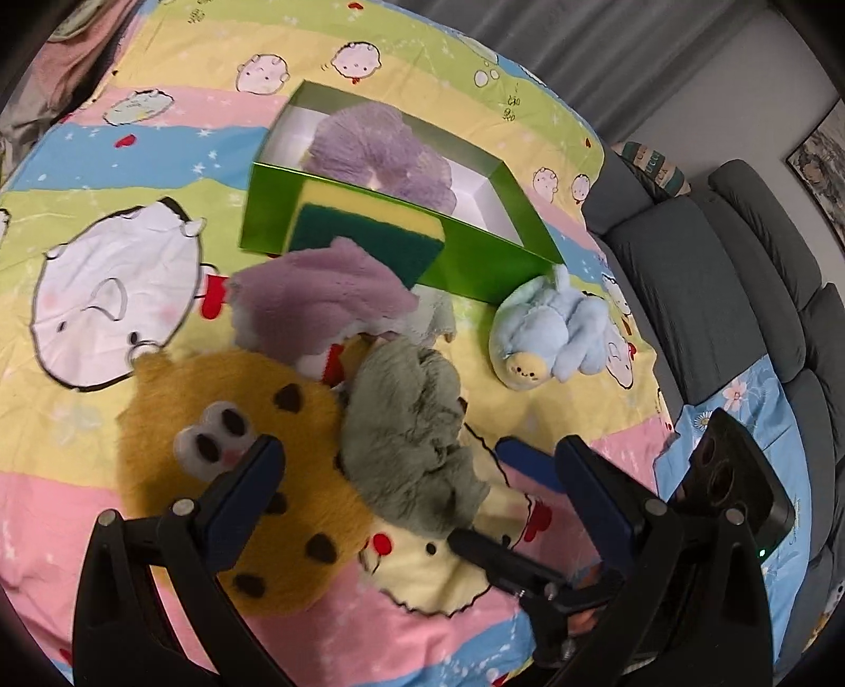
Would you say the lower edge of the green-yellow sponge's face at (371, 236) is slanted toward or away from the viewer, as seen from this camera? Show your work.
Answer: Normal (right, down, forward): (0.21, 0.80, -0.57)
Result: Away from the viewer
